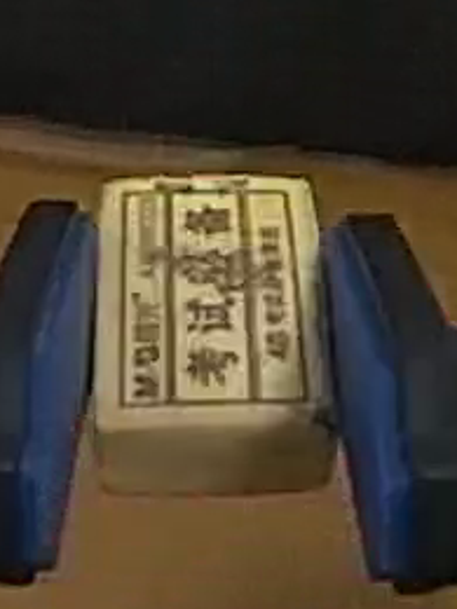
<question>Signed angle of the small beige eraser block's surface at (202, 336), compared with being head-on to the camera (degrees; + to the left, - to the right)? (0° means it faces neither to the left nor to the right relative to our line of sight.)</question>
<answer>3</answer>
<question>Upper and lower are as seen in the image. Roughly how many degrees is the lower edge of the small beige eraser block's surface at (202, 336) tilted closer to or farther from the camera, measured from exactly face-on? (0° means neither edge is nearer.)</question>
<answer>Closer by 38 deg</answer>
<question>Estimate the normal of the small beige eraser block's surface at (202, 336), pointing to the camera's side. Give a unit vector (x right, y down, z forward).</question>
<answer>x=-0.03, y=-0.62, z=-0.78</answer>
